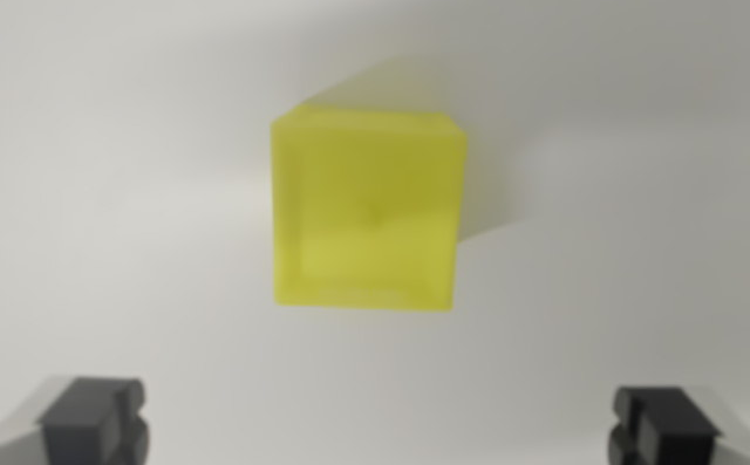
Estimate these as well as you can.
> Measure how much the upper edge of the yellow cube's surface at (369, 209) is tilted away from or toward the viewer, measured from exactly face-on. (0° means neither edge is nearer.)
16 degrees toward the viewer.
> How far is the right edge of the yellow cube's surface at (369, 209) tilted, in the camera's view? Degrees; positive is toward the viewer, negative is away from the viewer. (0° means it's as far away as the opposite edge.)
-3
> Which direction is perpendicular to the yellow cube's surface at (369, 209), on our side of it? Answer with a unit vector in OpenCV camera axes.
(0.06, 0.32, -0.95)
